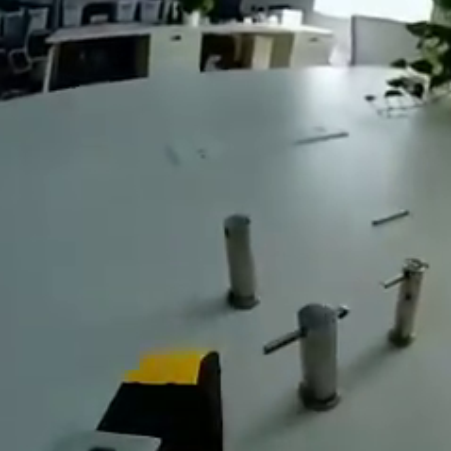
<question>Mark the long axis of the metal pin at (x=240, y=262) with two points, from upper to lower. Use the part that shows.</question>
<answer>(x=236, y=215) and (x=245, y=308)</answer>
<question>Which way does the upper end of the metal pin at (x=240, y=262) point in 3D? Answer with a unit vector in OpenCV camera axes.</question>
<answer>(-0.06, -0.87, -0.49)</answer>
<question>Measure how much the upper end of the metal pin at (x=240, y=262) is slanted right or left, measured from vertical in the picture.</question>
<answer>5° left</answer>
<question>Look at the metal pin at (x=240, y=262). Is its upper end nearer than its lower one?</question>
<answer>yes</answer>
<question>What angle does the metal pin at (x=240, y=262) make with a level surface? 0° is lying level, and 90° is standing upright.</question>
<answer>89°</answer>
